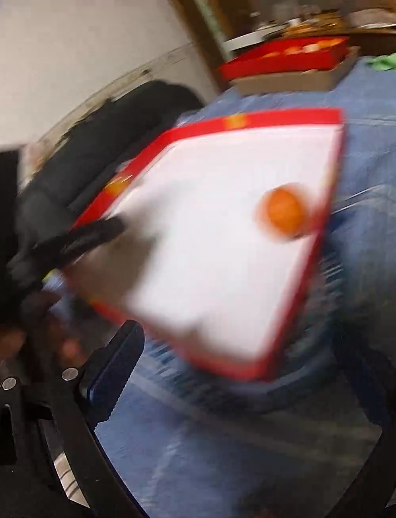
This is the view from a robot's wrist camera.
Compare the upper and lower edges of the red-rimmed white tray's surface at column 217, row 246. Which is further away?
the upper edge
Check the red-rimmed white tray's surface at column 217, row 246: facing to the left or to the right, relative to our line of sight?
to the left
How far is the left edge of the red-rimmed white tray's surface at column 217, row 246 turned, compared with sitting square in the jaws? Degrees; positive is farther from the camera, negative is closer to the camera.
20
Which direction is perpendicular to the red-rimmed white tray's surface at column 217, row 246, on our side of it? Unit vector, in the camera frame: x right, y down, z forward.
[-0.45, -0.57, -0.68]
